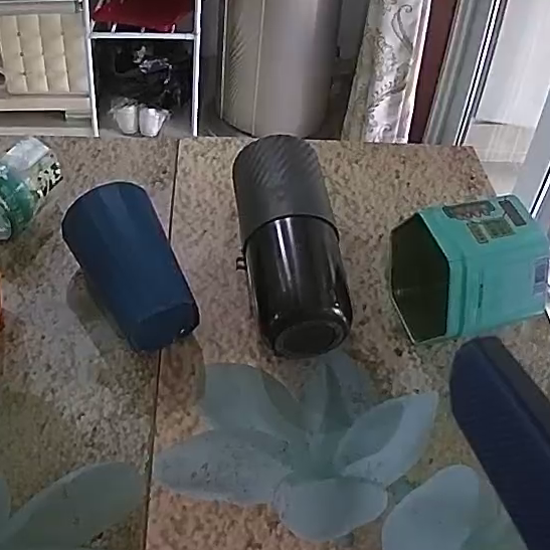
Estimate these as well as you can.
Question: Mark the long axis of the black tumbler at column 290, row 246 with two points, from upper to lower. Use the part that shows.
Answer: column 267, row 136 and column 310, row 356

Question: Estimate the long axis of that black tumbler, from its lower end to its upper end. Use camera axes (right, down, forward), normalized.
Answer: [-0.14, -0.84, 0.53]

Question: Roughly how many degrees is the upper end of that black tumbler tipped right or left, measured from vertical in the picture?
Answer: 11 degrees left.

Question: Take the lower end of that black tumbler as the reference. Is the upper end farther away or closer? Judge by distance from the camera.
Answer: Farther away.

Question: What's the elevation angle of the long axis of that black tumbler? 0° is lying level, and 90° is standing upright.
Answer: 9 degrees.

